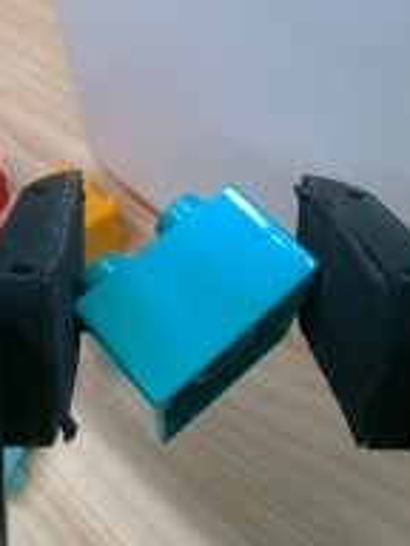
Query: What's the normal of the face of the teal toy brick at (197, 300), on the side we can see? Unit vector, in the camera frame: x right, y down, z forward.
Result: (-0.01, -0.48, -0.88)
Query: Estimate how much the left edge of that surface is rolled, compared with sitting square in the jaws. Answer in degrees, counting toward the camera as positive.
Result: -6
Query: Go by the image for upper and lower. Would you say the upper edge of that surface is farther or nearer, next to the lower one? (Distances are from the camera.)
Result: farther
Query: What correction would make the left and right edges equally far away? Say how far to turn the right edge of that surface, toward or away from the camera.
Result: turn it away from the camera by 1 deg
